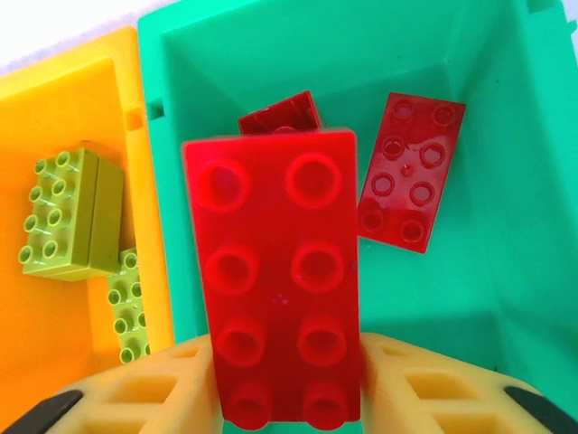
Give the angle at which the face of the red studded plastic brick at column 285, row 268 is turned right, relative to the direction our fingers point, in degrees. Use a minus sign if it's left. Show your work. Normal (right, down, forward): (-0.04, 0.27, -0.96)
Fingers: (-0.01, -0.44, 0.90)
Result: -2
